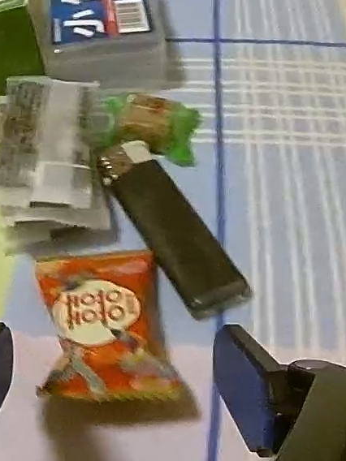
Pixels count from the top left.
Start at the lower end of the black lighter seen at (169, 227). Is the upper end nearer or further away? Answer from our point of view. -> Further away.
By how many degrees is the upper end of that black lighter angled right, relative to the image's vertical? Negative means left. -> -35
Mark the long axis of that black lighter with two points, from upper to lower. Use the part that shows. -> (109, 143) and (228, 312)
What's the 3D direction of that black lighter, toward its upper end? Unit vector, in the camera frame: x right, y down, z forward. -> x=-0.48, y=-0.68, z=0.55
